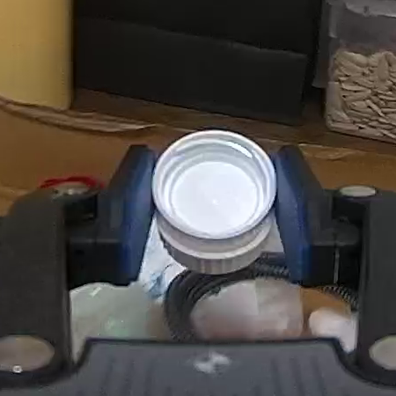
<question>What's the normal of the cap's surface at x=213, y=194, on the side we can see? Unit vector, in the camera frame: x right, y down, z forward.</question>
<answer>[0.05, -0.38, -0.92]</answer>
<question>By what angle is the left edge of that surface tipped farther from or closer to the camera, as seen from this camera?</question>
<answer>closer by 4 degrees</answer>
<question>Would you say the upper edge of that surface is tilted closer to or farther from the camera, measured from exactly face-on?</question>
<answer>farther</answer>
